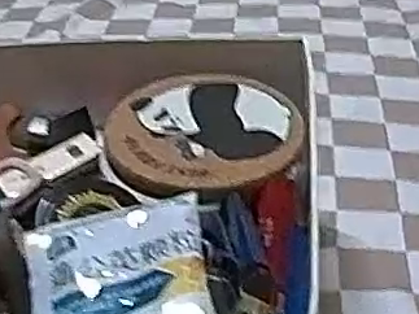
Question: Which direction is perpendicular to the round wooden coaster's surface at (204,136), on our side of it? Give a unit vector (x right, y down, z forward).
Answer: (-0.03, -0.80, -0.60)

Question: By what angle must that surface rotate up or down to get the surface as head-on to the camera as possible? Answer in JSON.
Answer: {"turn": "down", "degrees": 55}

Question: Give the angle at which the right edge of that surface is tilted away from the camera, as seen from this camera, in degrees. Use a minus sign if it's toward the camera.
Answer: -3

